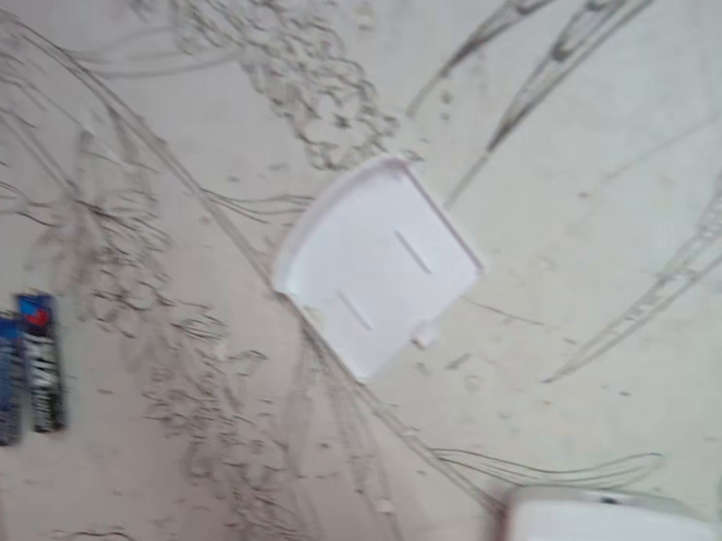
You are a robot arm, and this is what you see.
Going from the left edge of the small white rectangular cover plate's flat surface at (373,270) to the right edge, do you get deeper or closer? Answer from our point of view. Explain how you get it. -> Normal (right, down, forward): (-0.22, 0.03, -0.98)
Result: closer
